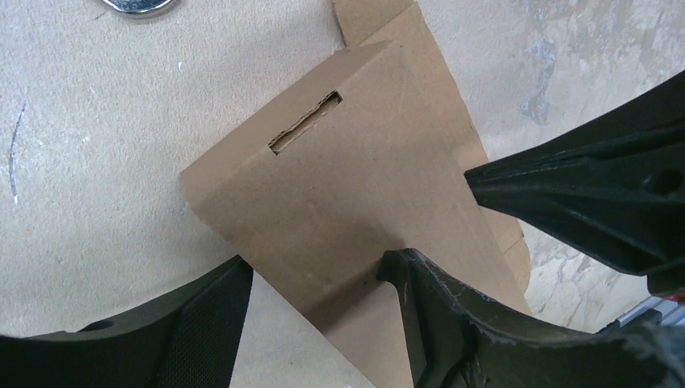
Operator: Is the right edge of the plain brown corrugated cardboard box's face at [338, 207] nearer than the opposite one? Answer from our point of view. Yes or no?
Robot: no
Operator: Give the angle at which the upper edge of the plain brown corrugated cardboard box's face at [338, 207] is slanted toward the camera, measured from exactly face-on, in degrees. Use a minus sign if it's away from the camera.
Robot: 18
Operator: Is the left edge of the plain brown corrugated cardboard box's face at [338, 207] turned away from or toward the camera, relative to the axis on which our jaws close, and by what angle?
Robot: 25 degrees toward the camera
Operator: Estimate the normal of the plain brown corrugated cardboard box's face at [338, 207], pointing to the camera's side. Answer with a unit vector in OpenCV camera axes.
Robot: (0.41, 0.25, -0.88)
